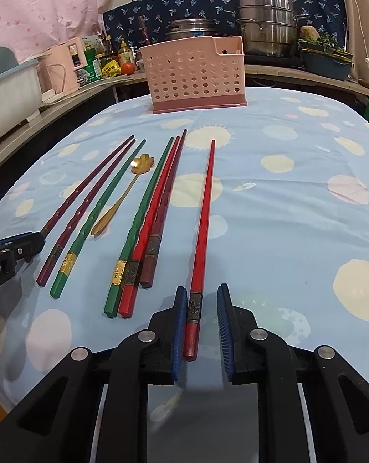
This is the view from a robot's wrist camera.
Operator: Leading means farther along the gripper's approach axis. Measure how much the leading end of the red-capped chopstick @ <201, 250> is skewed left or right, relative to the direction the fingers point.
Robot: 6° right
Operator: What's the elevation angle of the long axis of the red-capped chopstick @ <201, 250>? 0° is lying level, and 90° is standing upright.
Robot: 1°
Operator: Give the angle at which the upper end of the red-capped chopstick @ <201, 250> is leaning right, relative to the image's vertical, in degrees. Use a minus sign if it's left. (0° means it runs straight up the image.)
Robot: 6
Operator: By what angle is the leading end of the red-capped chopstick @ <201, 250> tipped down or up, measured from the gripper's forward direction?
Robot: 35° up
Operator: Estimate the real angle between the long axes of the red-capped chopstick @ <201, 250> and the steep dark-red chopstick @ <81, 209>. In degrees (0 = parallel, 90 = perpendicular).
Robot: 3°
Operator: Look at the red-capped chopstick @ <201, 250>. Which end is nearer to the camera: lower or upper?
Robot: The lower end
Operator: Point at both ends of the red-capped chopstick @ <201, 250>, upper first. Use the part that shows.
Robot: <213, 140> and <189, 361>
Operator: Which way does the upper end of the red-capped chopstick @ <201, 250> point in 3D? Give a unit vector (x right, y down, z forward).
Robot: x=0.14, y=-0.74, z=0.66
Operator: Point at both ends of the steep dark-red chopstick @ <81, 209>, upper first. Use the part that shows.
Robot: <134, 139> and <39, 285>
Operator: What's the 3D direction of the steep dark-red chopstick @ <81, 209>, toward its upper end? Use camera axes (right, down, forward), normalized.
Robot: x=0.18, y=-0.74, z=0.64
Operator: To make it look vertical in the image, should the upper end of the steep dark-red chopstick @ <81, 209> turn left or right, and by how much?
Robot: Turn it 33° left
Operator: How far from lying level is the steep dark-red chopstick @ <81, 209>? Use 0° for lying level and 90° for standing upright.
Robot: 1°
